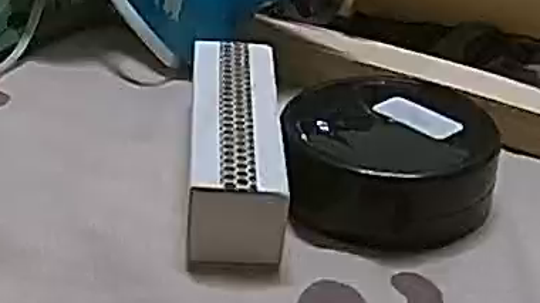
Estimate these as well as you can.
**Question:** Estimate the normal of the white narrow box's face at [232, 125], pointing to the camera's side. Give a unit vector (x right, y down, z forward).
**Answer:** [0.10, -0.84, -0.53]

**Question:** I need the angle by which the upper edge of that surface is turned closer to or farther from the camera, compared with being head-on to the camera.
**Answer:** 59° farther

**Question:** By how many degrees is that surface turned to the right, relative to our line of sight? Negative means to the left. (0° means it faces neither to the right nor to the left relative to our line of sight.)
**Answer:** 8

